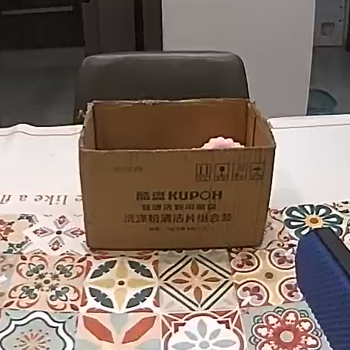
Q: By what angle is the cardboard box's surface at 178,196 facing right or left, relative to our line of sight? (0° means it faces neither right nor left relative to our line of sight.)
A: 3 degrees right
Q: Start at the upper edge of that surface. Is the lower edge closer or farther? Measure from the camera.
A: farther
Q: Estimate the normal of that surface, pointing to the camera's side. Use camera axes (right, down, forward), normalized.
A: (0.04, 0.54, -0.84)
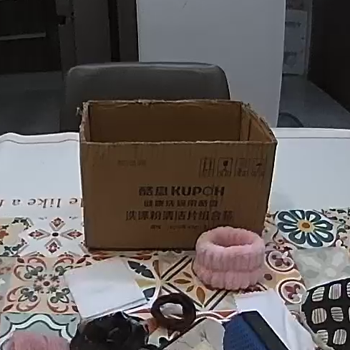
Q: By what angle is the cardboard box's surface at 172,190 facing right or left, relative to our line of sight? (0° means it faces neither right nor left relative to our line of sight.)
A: 6 degrees right
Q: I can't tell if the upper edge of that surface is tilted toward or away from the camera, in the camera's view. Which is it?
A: toward the camera
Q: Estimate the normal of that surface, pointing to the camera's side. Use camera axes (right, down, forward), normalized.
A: (0.10, 0.49, -0.87)
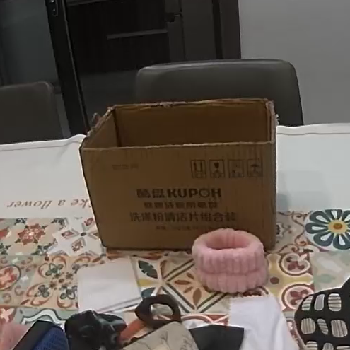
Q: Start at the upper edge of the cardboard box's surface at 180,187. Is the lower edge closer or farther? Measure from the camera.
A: farther
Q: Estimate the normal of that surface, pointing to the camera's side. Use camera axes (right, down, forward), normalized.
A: (-0.18, 0.51, -0.84)
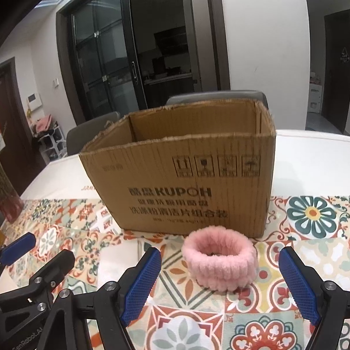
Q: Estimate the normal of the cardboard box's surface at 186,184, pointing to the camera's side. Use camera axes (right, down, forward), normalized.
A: (-0.29, 0.60, -0.75)
